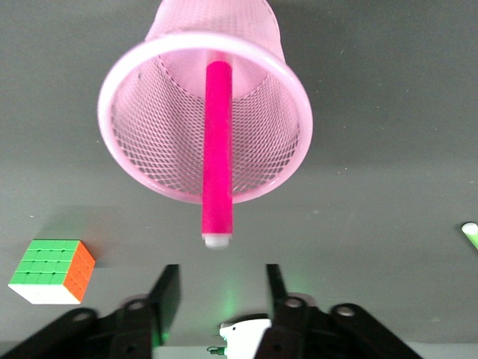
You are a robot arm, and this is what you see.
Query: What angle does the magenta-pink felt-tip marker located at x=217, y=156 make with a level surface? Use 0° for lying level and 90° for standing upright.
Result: 55 degrees
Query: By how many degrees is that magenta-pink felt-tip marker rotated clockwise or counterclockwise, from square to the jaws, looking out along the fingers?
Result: 1 degree clockwise
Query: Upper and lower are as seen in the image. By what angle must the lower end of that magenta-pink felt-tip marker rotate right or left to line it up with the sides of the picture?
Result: 0 degrees
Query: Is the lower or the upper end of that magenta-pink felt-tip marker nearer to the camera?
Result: Lower
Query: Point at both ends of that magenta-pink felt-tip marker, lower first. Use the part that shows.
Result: x=217, y=247 and x=218, y=60
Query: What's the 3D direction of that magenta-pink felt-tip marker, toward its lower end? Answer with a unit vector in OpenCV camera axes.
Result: [0.00, 0.99, -0.13]
